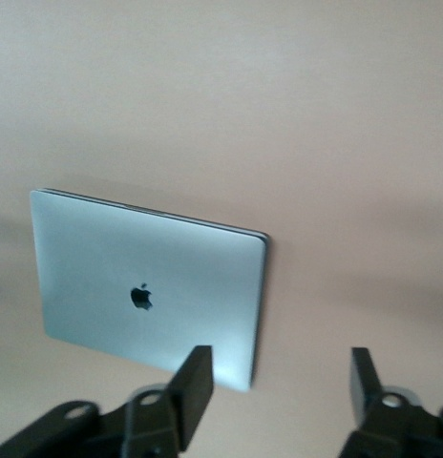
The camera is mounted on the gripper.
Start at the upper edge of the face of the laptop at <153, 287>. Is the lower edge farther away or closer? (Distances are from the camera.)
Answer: Farther away.
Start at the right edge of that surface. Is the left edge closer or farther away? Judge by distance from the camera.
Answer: Farther away.
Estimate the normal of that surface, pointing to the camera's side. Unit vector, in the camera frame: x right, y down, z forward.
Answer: (-0.41, 0.24, -0.88)
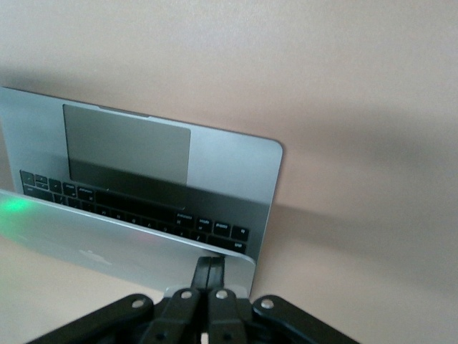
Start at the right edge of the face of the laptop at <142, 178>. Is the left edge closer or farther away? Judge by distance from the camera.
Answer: Farther away.
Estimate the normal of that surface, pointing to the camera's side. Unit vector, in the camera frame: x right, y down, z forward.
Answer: (-0.24, 0.35, -0.91)
